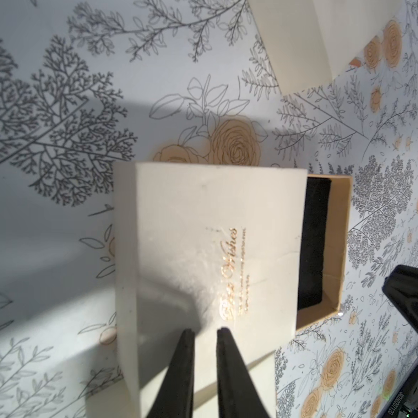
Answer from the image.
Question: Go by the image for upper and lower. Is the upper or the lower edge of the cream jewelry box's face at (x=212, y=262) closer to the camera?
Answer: upper

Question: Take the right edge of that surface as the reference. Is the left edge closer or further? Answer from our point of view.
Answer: closer

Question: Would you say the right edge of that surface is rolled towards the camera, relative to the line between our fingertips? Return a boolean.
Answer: false

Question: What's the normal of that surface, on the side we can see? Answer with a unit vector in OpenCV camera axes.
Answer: [0.56, 0.14, -0.81]

